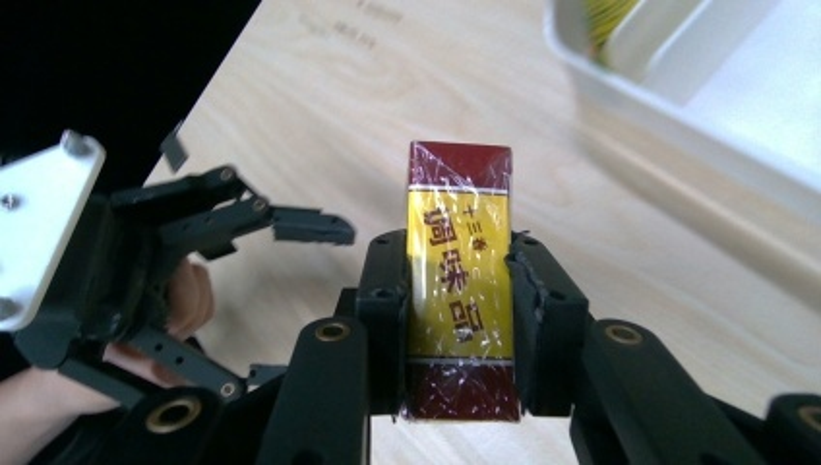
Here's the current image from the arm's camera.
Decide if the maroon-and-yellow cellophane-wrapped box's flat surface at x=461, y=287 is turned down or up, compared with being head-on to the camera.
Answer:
Up.
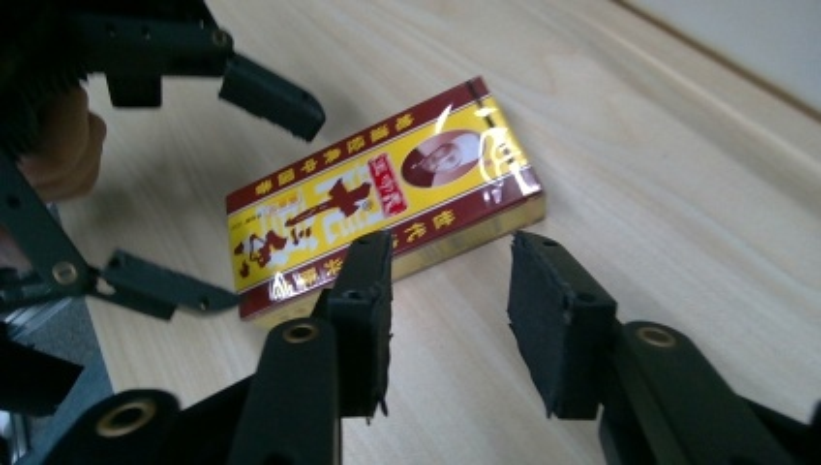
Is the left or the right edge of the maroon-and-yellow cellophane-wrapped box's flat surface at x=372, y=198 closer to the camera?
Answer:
Right.
